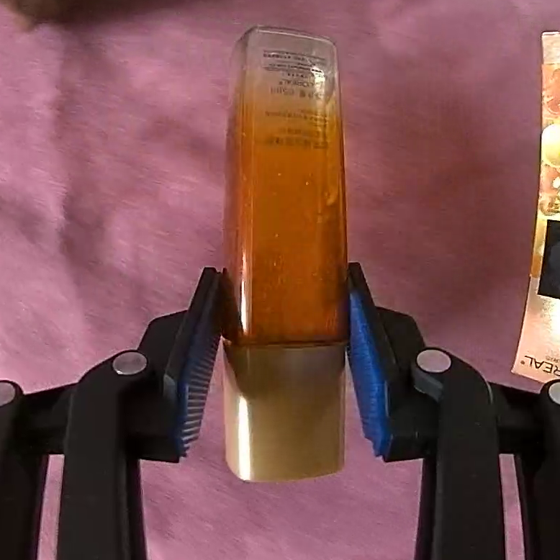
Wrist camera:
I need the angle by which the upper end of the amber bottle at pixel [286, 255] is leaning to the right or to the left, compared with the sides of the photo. 0 deg
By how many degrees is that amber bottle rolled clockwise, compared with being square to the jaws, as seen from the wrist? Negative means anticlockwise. 0
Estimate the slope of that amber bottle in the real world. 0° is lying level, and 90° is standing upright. 6 deg
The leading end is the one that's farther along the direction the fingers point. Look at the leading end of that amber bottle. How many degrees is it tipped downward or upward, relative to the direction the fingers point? 61 deg up
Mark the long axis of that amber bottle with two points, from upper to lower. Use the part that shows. [287, 28] and [284, 481]
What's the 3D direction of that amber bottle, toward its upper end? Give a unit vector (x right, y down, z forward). [0.01, -1.00, 0.00]
